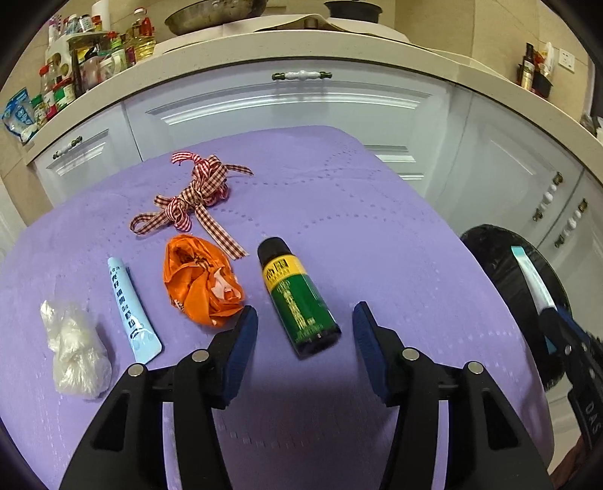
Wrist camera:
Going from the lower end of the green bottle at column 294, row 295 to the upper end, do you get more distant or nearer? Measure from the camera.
more distant

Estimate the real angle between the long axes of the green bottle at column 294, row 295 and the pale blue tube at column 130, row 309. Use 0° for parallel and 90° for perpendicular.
18°

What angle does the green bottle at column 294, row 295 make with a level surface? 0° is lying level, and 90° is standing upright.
0°

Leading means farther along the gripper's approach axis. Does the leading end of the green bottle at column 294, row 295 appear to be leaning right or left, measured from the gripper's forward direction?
left

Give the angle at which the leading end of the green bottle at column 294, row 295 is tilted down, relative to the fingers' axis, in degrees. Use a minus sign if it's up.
-35

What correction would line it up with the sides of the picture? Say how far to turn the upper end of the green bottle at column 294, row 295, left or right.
turn it 27° right

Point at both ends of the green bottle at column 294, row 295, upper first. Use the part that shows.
column 266, row 239 and column 322, row 350

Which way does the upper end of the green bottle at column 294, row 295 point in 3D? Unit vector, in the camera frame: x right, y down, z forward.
[-0.41, -0.68, 0.61]

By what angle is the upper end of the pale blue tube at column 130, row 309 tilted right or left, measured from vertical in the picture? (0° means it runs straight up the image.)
20° left

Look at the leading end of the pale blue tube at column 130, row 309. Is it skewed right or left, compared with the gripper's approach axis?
left

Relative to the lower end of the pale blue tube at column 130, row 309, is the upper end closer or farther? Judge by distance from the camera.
farther

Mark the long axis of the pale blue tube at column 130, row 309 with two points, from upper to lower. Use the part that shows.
column 115, row 256 and column 152, row 360

